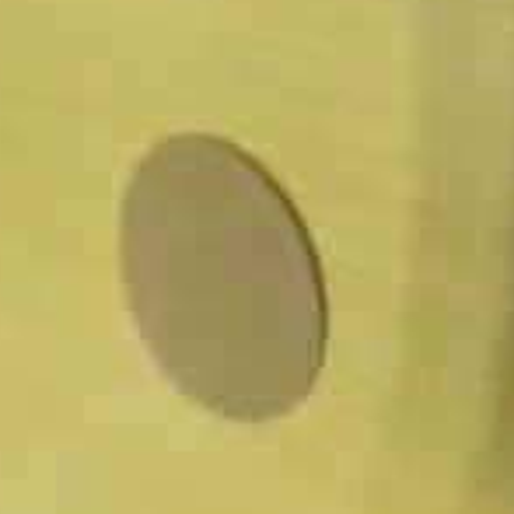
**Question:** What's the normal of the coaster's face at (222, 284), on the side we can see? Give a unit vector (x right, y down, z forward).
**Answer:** x=-0.67, y=0.33, z=-0.66

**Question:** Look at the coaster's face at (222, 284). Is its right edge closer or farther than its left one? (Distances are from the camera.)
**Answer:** Closer.

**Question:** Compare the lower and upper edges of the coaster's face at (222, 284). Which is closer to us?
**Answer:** Upper.

